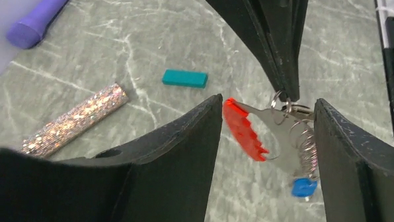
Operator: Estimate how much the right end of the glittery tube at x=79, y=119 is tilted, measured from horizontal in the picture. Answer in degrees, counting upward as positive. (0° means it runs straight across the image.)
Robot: 35
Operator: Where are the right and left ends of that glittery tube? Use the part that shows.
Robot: x=122, y=89 and x=26, y=156
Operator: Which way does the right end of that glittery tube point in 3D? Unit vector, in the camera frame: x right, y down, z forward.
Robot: (0.75, -0.64, 0.16)
